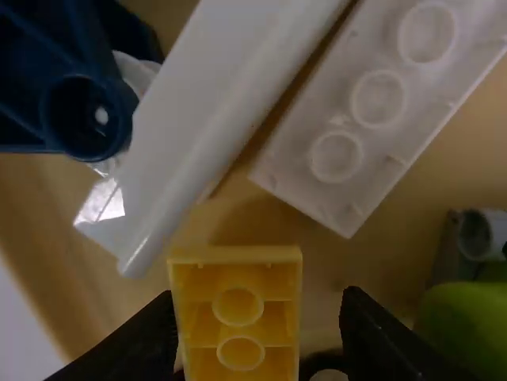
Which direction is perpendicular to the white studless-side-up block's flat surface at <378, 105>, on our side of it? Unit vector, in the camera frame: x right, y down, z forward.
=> x=-0.06, y=0.32, z=-0.95
